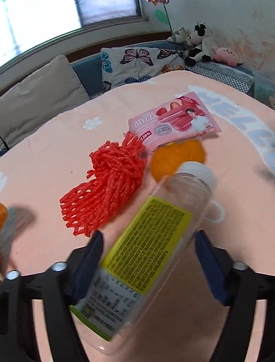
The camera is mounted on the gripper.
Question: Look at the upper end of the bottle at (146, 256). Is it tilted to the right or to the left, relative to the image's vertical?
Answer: to the right

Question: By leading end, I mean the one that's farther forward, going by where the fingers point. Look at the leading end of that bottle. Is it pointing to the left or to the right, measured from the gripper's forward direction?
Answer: to the right

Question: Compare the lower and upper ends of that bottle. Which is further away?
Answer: the upper end

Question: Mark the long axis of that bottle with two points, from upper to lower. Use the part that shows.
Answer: (201, 162) and (83, 341)

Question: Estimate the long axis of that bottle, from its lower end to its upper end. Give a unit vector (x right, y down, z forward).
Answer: x=0.56, y=-0.69, z=0.46

